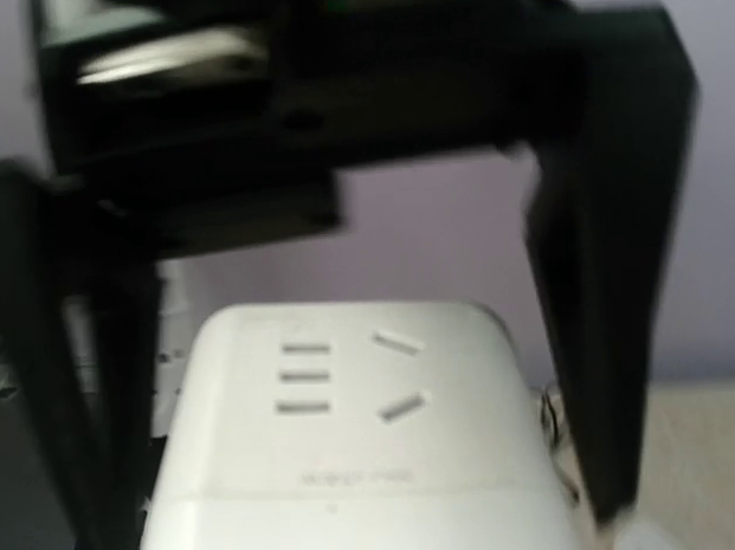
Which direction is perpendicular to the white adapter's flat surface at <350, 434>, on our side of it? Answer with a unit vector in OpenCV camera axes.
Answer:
[0.04, -0.82, -0.57]
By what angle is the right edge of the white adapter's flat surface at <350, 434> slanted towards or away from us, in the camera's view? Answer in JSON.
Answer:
{"direction": "away", "degrees": 2}
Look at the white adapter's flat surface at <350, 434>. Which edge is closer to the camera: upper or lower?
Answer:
The lower edge
